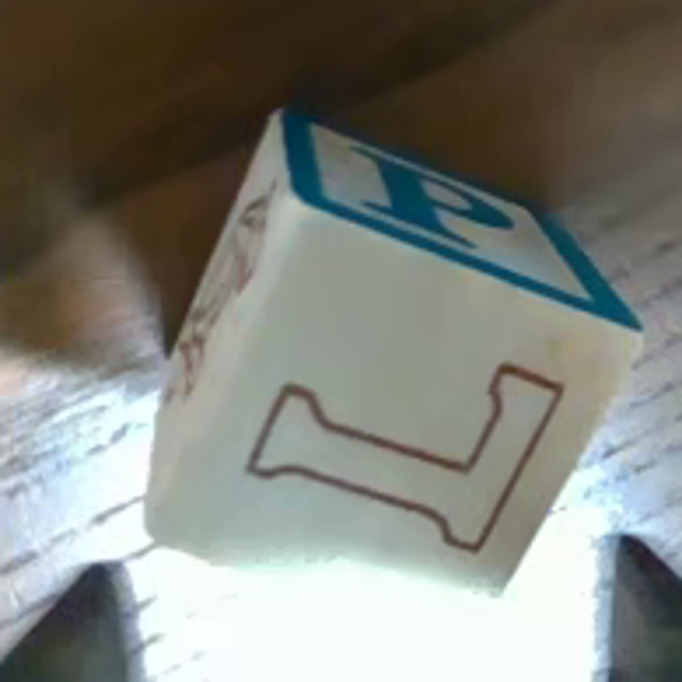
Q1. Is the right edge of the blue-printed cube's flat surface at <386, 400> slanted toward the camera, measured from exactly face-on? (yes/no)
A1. No.

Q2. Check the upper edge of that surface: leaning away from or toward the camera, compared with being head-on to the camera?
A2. Toward the camera.

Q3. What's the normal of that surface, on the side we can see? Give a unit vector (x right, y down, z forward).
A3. x=0.14, y=0.35, z=-0.93

